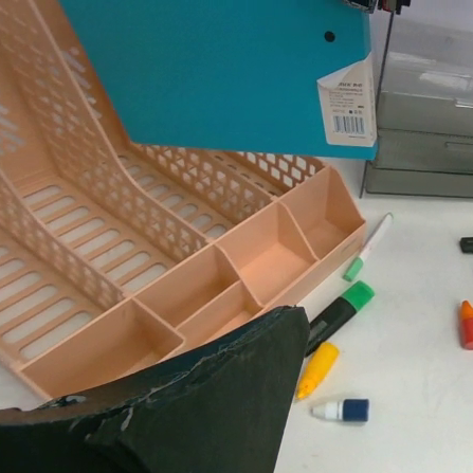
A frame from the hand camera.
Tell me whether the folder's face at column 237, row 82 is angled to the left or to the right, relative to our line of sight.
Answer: left
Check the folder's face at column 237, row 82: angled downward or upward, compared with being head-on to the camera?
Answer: down
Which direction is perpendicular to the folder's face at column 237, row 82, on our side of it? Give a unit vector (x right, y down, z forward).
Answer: x=-0.42, y=0.67, z=-0.61
